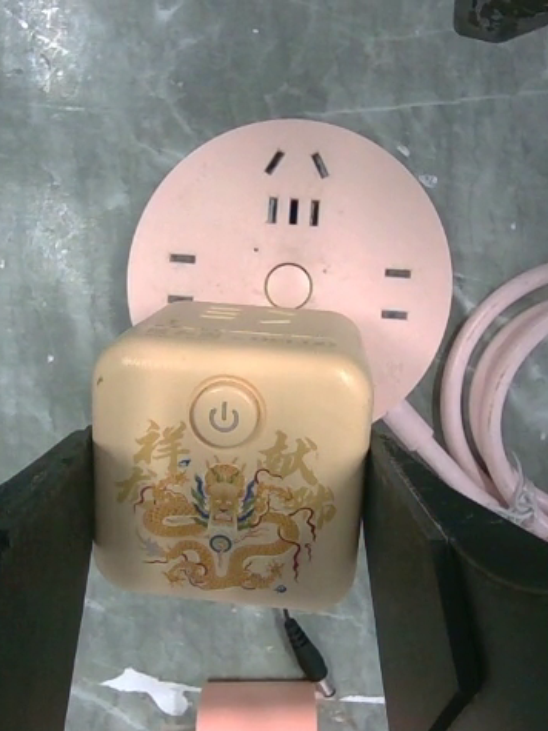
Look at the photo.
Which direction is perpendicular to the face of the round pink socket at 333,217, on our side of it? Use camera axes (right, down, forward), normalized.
[0.01, 0.17, -0.99]
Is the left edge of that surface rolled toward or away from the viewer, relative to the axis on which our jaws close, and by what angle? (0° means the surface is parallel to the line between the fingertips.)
0°
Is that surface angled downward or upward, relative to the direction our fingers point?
up
